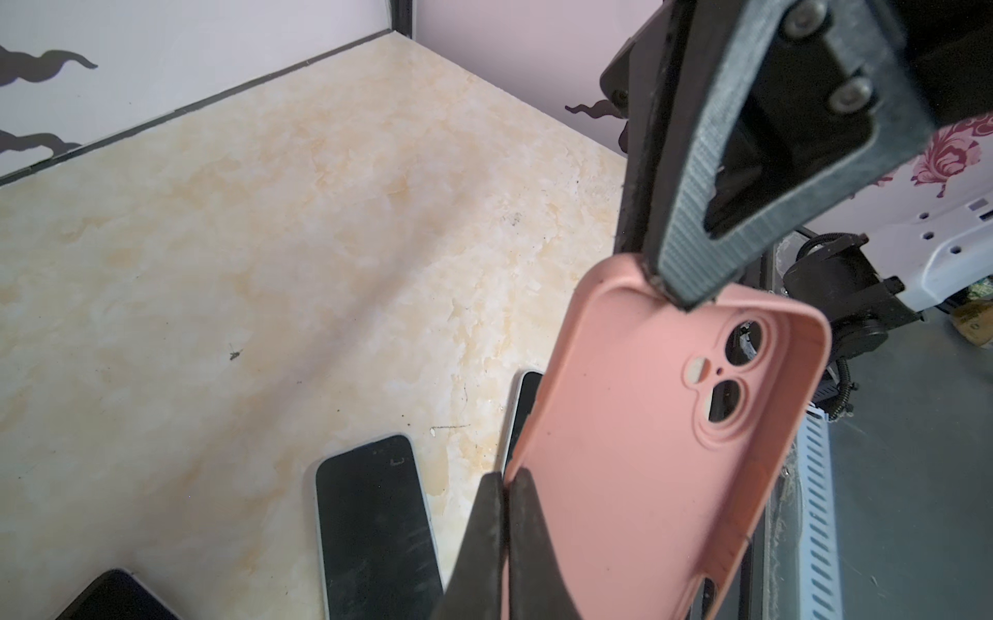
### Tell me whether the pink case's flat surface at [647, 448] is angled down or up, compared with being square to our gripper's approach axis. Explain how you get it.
Normal (right, down, forward): (0.24, 0.27, -0.93)
Fingers: (0.00, -0.48, 0.88)
Result: Up

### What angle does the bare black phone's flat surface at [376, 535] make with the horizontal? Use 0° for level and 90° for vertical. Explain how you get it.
Normal (right, down, forward): (0.20, -0.51, -0.84)
Up: (0.20, -0.53, -0.83)
Result: 1 degree

